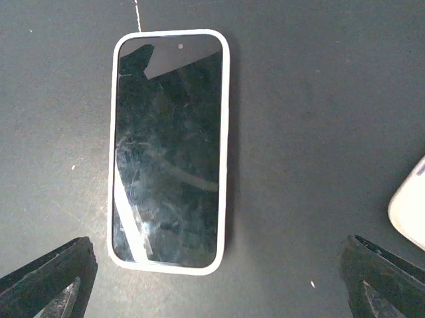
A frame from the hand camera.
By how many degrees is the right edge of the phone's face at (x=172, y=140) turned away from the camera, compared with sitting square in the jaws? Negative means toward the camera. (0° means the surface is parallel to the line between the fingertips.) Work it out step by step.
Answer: Normal (right, down, forward): (-0.13, 0.00, -0.99)
Line between the fingertips: (1.00, -0.01, -0.01)
Result: -7
